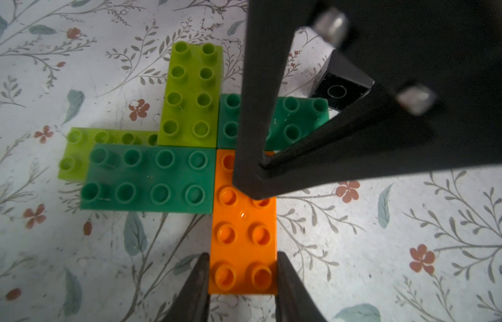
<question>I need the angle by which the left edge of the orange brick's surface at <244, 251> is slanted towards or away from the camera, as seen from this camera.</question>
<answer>towards by 2 degrees</answer>
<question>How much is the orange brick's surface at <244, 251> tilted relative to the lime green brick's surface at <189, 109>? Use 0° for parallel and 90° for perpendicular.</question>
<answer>1 degree</answer>
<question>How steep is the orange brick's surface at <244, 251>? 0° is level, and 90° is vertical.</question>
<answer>1 degree</answer>
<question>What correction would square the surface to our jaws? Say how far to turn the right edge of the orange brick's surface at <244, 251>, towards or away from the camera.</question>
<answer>turn it towards the camera by 2 degrees</answer>
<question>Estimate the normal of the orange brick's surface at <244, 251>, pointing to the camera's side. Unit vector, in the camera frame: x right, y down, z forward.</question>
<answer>(0.07, -0.26, -0.96)</answer>
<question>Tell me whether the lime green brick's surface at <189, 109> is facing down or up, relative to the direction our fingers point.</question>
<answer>up</answer>
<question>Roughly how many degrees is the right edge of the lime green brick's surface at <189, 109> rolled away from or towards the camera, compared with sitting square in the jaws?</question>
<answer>away by 1 degree</answer>
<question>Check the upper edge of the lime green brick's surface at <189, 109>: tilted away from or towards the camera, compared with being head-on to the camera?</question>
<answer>away</answer>
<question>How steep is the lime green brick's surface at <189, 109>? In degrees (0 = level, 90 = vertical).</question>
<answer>1 degree</answer>
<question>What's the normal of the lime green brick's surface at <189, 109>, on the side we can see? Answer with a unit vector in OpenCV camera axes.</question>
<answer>(0.05, -0.26, -0.96)</answer>
